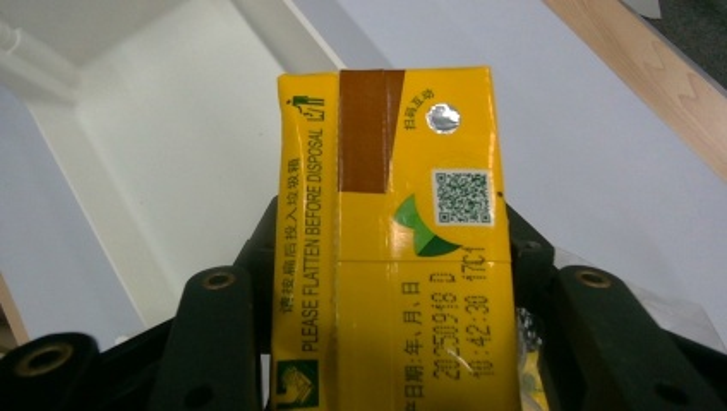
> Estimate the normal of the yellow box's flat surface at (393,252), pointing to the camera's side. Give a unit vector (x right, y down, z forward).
(-0.05, -0.19, -0.98)
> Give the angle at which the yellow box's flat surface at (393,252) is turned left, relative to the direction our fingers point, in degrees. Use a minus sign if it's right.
4
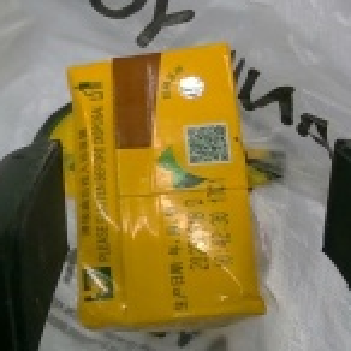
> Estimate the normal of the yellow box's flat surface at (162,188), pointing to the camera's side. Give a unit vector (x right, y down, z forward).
(-0.06, -0.27, -0.96)
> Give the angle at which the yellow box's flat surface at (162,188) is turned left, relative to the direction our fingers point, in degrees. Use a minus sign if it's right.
6
